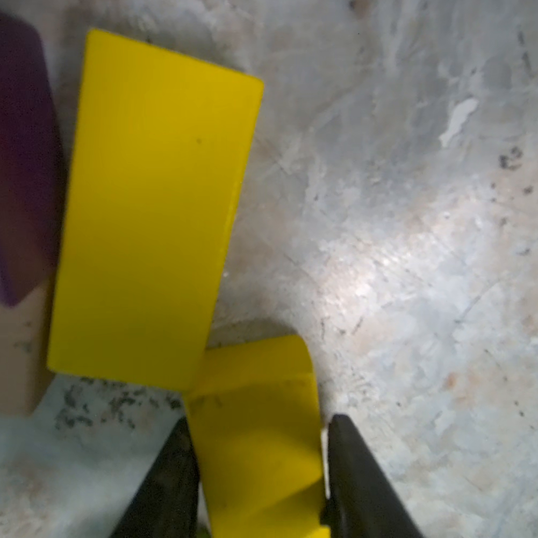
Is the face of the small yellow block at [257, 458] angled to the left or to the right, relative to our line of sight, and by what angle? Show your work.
Normal (right, down, forward): (0.13, 0.25, -0.96)
Result: 7° right

